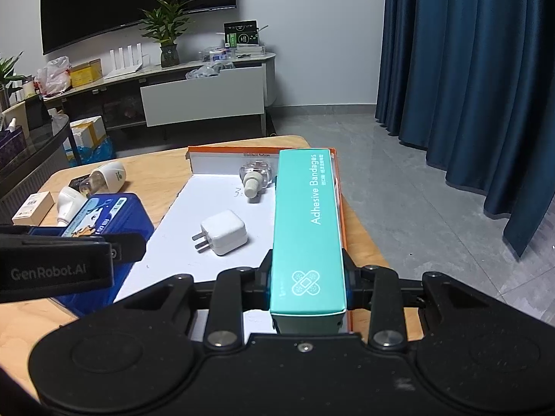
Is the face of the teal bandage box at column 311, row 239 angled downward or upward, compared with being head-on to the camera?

upward

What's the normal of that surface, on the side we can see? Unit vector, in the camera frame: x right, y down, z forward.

(-0.08, -0.64, -0.76)

